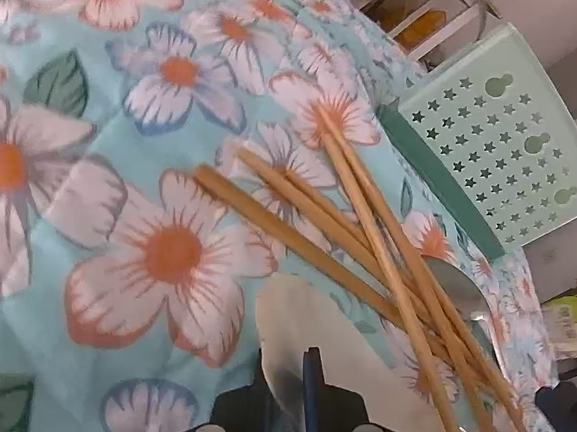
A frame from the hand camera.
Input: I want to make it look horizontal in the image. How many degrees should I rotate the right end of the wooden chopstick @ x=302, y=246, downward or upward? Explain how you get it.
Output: Ends: right x=409, y=325; left x=194, y=169
Result: Turn it upward by 36°.
